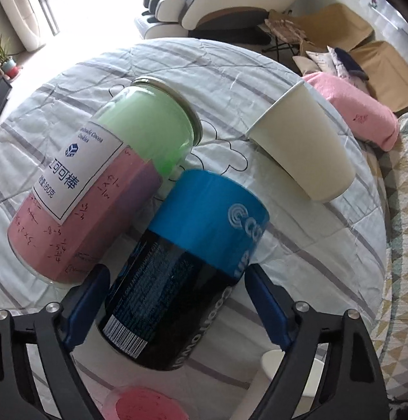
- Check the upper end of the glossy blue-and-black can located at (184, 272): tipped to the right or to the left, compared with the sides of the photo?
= To the right.
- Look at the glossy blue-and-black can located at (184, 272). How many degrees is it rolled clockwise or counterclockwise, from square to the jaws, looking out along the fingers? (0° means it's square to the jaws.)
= 33° clockwise.
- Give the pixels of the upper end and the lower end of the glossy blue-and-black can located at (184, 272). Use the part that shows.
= (233, 180) and (129, 359)
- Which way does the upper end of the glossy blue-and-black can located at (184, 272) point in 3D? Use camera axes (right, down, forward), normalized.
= x=0.46, y=-0.84, z=0.28
